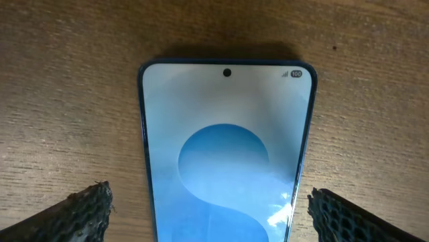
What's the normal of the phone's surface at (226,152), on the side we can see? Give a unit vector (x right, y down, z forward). (-0.01, 0.33, -0.94)
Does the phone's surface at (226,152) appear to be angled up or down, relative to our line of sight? down
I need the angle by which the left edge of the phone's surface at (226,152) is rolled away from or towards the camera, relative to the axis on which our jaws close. 0°
